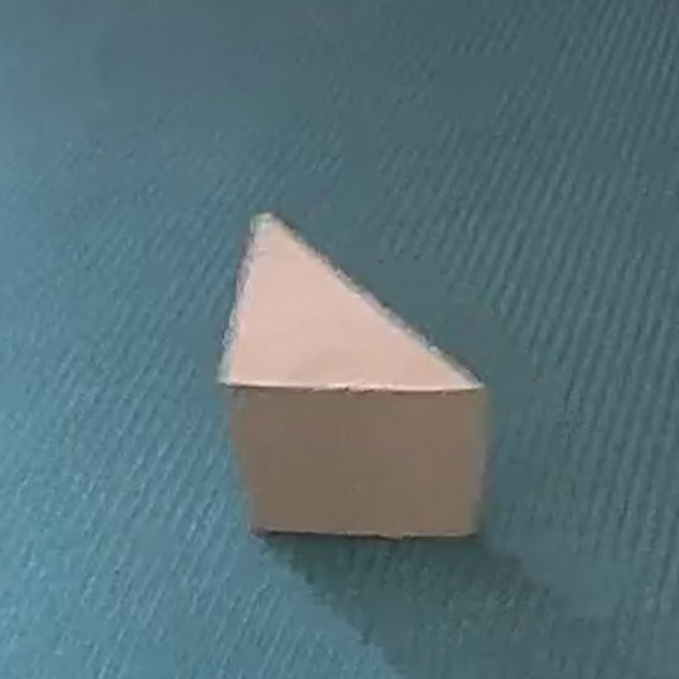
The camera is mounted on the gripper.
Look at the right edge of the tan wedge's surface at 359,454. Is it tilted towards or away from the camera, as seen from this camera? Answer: Towards.
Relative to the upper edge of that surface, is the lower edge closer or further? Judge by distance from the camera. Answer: Further.
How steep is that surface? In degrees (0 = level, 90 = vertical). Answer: 88°.
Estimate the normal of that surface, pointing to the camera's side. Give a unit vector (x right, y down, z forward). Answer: (-0.13, 0.72, -0.68)
